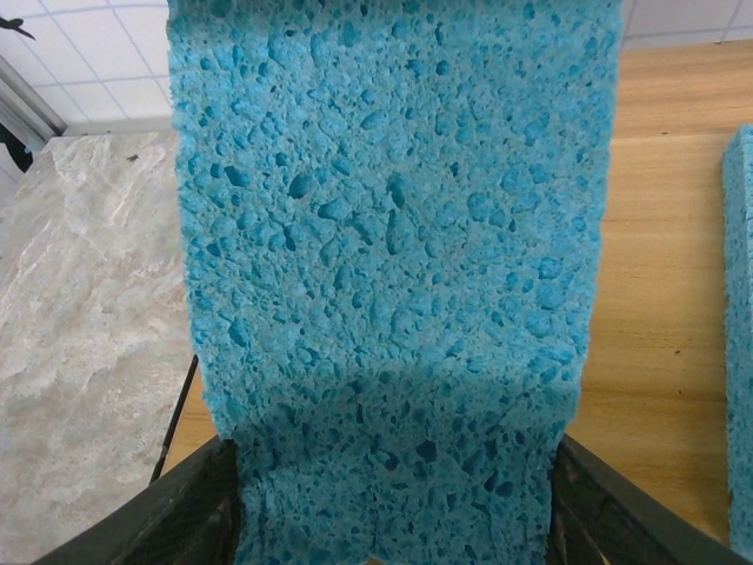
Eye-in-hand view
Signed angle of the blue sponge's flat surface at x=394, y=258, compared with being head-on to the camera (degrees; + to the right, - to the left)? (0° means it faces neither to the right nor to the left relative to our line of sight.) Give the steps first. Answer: Normal (right, down, forward): (-0.06, 0.18, -0.98)
Result: -1
